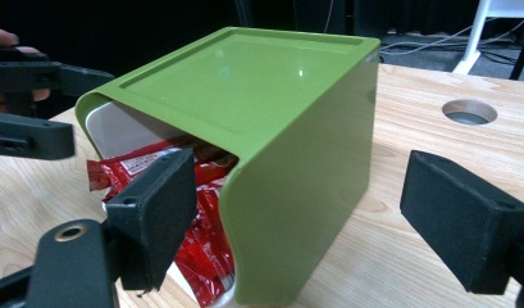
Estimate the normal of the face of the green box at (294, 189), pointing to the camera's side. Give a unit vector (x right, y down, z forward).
(0.75, 0.30, -0.59)

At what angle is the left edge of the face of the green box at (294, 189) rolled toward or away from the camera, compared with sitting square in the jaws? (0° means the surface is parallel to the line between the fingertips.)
50 degrees toward

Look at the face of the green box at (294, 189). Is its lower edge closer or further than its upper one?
further

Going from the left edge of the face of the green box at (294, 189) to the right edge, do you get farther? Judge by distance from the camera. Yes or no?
yes

